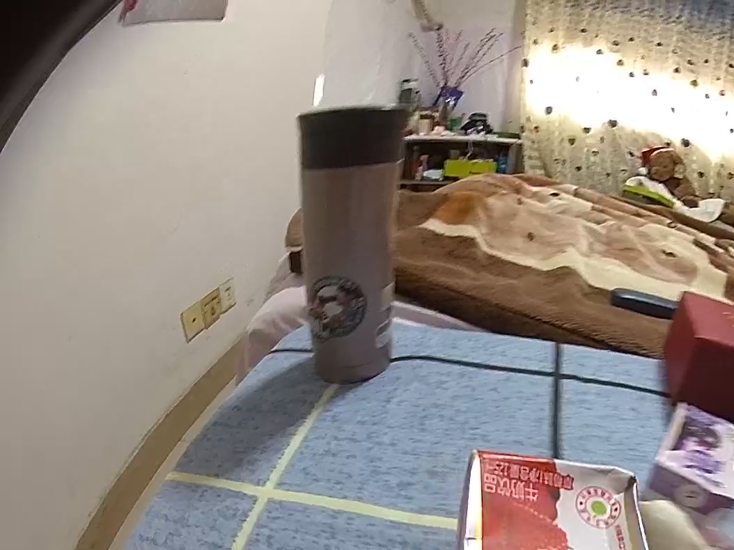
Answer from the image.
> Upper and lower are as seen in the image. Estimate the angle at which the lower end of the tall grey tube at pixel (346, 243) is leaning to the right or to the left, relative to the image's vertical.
To the left by 1°.
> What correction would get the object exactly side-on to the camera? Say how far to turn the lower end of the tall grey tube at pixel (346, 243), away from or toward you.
Turn it toward me by 16°.
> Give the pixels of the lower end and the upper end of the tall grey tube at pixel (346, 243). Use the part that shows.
(351, 382) and (356, 107)
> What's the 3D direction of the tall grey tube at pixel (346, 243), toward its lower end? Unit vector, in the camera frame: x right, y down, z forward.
(0.03, 0.95, 0.32)
